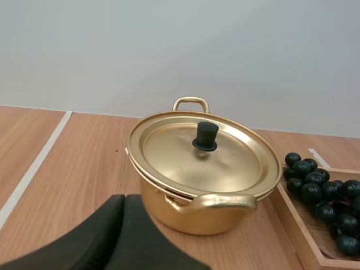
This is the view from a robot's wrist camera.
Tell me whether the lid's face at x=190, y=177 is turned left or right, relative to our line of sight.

right

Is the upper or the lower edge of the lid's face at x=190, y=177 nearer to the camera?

lower

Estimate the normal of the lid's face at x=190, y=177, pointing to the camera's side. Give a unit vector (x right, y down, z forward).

x=0.15, y=-0.84, z=-0.52

